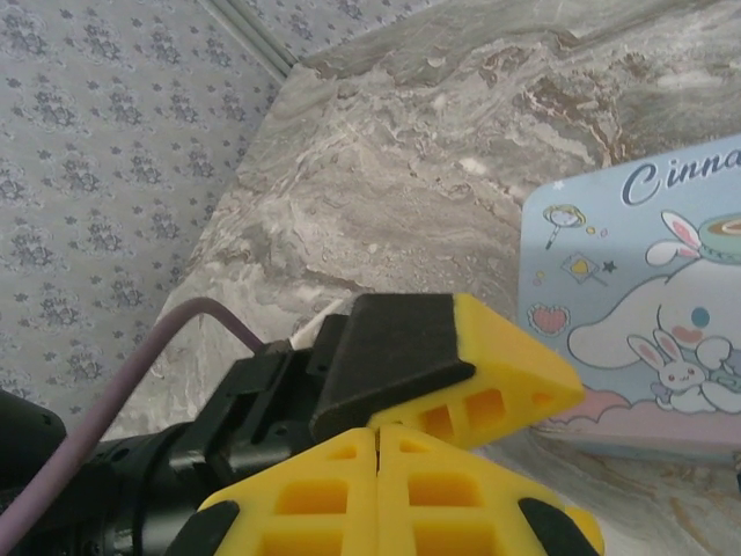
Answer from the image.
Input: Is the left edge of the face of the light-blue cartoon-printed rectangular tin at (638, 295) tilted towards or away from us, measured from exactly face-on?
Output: away from us
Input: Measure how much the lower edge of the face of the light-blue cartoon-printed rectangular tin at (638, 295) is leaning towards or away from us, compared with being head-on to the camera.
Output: towards us by 24°
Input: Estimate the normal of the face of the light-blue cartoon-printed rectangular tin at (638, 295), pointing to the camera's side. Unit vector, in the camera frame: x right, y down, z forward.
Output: (-0.60, -0.43, -0.67)
